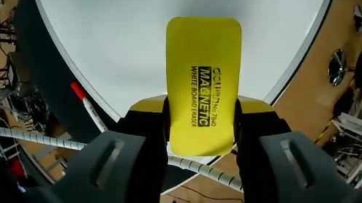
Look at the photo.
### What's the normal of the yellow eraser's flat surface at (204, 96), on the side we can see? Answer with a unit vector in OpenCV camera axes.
[-0.10, 0.38, -0.92]

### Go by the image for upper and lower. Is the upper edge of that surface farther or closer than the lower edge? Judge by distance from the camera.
Closer.

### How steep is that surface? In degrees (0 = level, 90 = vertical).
2°.

